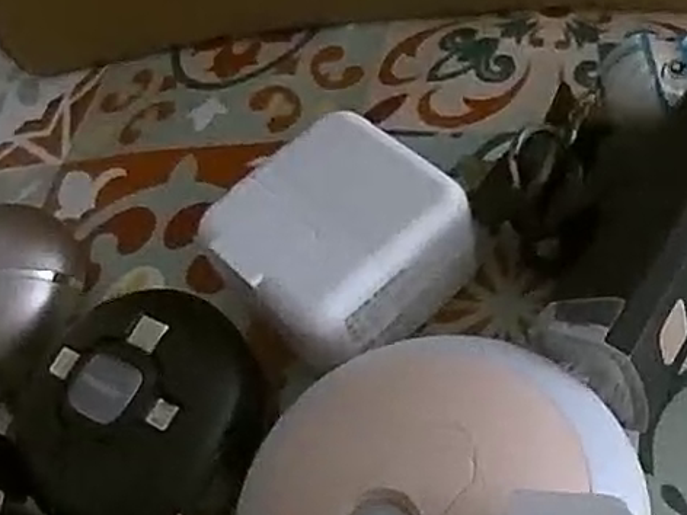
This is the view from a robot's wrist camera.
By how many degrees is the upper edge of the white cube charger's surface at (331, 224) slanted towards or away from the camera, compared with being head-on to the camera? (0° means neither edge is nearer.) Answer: 36 deg away from the camera
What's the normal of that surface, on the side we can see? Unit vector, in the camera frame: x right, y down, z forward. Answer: (-0.23, -0.55, -0.81)
